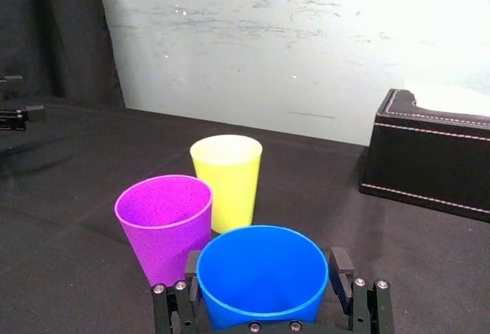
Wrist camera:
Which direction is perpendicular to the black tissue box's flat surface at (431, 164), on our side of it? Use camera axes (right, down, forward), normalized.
[-0.48, 0.43, -0.76]
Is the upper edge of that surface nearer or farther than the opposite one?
nearer
